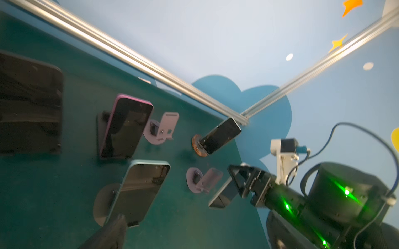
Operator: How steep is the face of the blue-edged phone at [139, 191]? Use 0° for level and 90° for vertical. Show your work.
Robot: Normal (right, down, forward): (0.54, 0.49, -0.69)
Up: (0.67, -0.49, -0.56)
Result: 60°
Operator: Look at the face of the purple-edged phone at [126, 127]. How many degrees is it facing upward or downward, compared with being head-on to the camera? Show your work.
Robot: Normal (right, down, forward): (0.48, 0.61, -0.63)
Result: 39° downward
